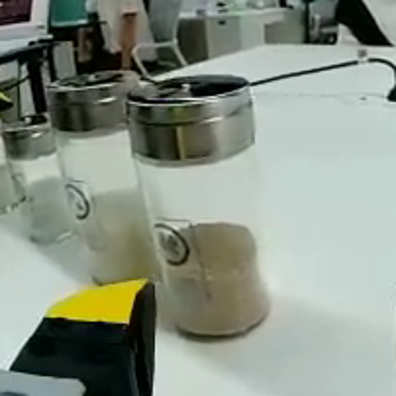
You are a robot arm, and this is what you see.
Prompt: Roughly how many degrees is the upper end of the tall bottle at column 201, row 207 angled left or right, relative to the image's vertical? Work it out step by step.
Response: Ends: upper column 191, row 75; lower column 216, row 338
Result: 5 degrees left

